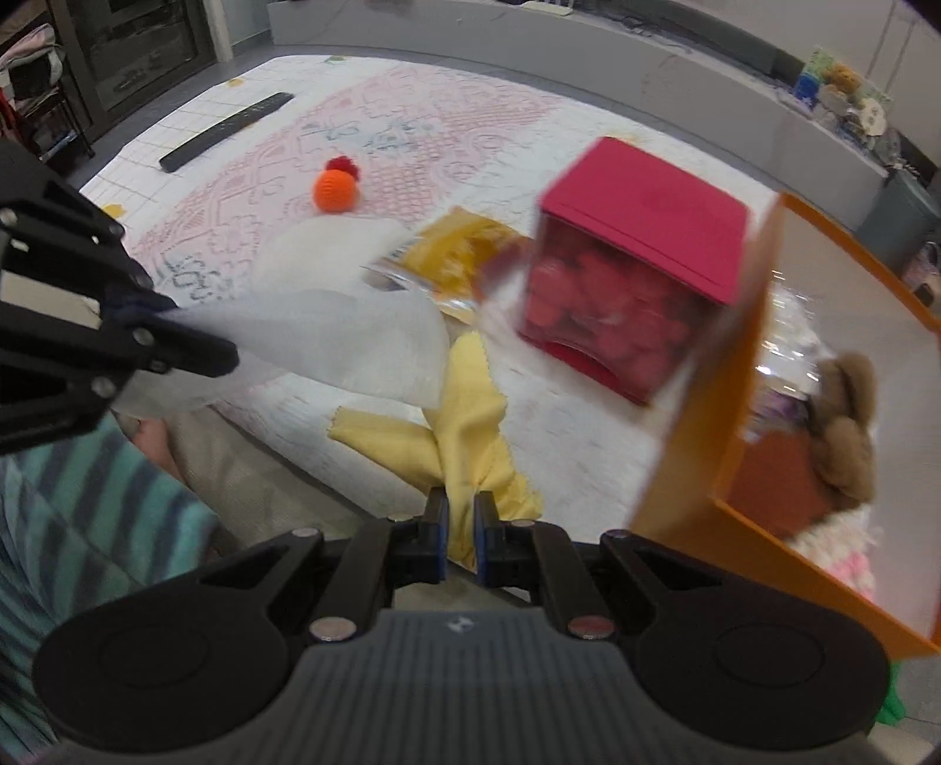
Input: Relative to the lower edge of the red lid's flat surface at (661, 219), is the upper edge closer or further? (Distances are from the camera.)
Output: Further.
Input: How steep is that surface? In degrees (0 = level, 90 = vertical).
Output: 0°.
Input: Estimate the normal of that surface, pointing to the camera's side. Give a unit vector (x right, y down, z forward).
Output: [0.03, -0.49, -0.87]
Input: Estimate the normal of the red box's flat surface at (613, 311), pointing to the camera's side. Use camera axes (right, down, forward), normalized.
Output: [-0.53, 0.69, -0.50]
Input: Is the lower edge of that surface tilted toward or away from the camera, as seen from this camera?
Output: Away.
